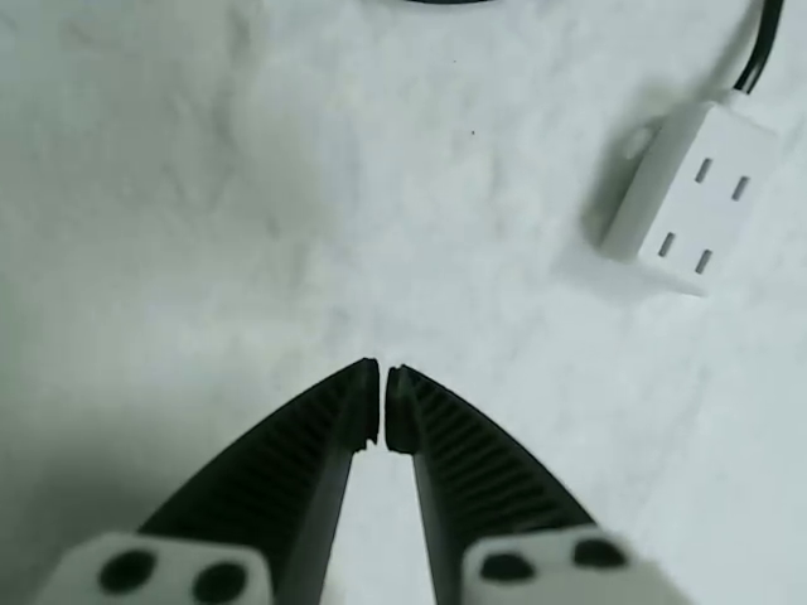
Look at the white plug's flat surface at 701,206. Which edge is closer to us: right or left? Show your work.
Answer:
Normal (right, down, forward): (0.07, 0.16, -0.99)
Result: the left edge
